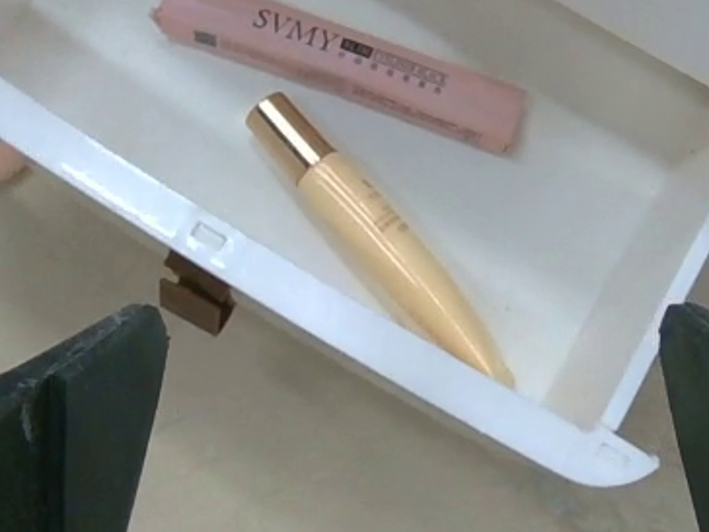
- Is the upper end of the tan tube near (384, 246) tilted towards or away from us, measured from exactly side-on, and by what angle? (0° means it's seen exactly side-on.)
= 6 degrees away
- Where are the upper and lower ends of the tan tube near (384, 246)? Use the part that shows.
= (258, 104) and (509, 388)
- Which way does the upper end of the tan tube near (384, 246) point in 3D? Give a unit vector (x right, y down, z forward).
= [-0.66, -0.75, 0.10]
